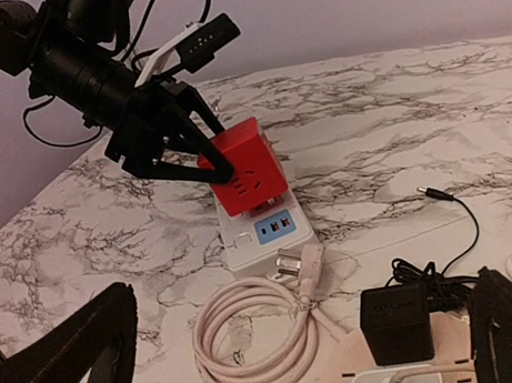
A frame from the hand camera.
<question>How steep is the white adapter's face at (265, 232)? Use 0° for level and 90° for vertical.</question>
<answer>8°</answer>
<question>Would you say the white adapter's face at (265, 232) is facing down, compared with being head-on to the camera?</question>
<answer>No</answer>
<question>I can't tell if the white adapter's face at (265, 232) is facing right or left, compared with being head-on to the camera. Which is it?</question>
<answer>Left</answer>
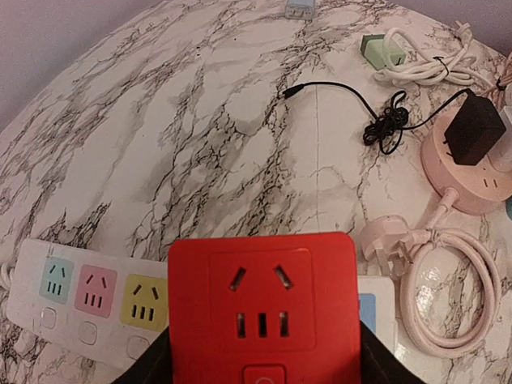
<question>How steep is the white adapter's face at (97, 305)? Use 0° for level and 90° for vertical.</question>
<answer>1°</answer>
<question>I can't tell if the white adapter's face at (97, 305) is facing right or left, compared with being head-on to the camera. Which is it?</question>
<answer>Left</answer>
